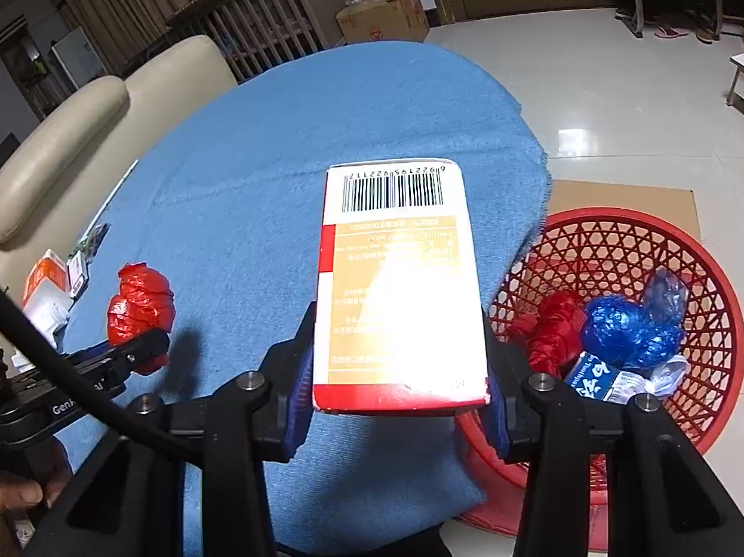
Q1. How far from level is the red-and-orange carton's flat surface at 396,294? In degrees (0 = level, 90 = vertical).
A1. 20 degrees

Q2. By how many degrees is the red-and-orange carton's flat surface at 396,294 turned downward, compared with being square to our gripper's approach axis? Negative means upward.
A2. -44

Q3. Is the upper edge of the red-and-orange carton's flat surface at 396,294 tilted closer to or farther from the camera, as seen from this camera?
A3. farther from the camera

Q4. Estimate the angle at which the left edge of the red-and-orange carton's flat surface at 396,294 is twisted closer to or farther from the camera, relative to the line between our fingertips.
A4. farther from the camera by 7 degrees

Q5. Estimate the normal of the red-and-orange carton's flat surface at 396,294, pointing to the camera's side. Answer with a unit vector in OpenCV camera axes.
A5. (-0.17, -0.33, -0.93)

